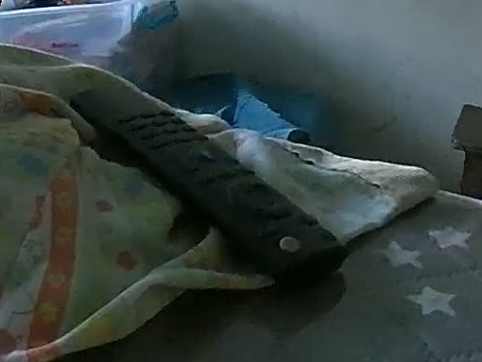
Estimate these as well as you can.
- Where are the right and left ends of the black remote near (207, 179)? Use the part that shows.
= (325, 281) and (85, 84)
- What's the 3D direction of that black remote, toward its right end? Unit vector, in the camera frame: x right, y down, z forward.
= x=0.63, y=0.52, z=-0.58
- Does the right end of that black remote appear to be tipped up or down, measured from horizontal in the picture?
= down
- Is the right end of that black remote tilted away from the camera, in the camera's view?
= no
